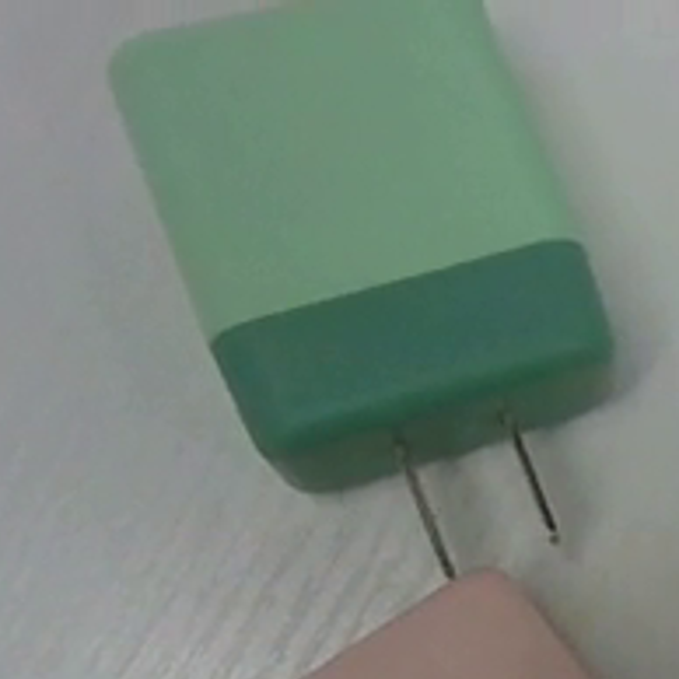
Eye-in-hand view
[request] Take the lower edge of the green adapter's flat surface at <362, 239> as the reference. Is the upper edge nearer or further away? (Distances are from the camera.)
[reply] Further away.
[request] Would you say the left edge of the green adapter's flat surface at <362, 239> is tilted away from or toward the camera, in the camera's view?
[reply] Away.
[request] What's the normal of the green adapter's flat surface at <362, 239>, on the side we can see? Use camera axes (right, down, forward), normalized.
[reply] x=-0.20, y=-0.14, z=-0.97
